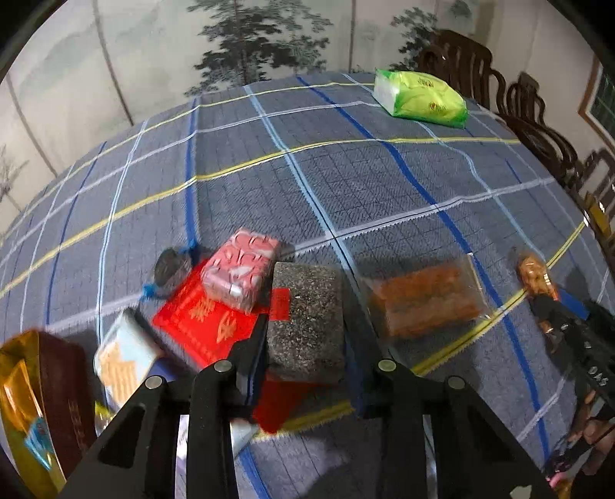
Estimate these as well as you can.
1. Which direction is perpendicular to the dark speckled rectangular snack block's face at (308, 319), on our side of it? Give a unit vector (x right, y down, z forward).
(0.05, -0.68, -0.73)
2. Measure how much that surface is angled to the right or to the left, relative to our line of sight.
4 deg to the right
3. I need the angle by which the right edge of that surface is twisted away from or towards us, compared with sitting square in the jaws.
2 deg away from us
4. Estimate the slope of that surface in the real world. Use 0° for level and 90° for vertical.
11 deg
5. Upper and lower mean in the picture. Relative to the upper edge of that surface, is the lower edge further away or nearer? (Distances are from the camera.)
Nearer
